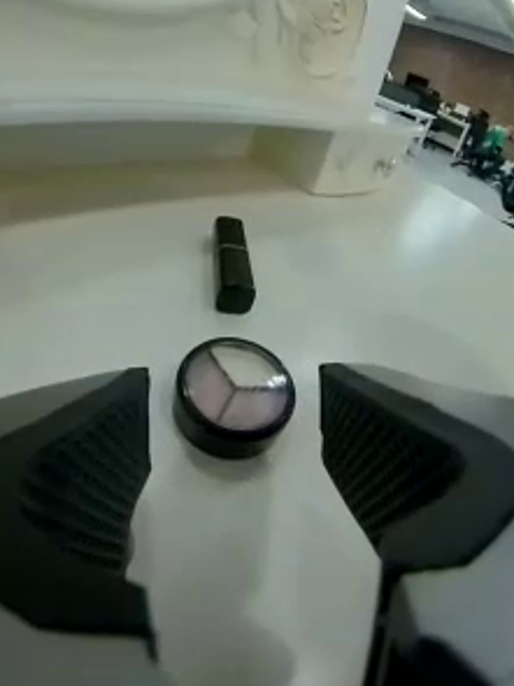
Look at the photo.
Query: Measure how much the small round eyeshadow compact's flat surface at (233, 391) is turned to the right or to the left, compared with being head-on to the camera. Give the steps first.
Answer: Normal (right, down, forward): (0.23, -0.61, -0.76)
Result: To the right by 13 degrees.
